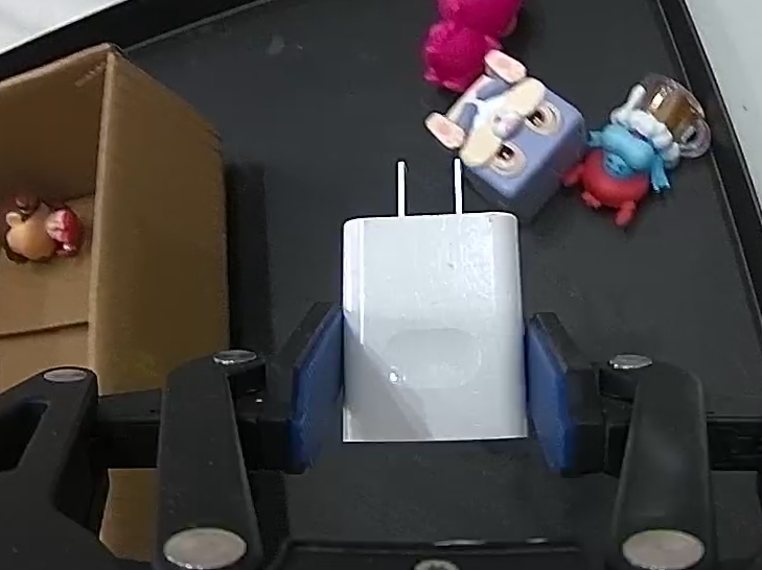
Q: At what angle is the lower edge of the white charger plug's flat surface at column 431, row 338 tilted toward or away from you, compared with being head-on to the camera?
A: 3° toward.
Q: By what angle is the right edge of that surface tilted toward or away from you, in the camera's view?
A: 4° toward.
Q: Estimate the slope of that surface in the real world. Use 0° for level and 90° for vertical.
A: 15°.
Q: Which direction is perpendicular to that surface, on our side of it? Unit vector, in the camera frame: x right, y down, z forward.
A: x=-0.14, y=-0.12, z=-0.98
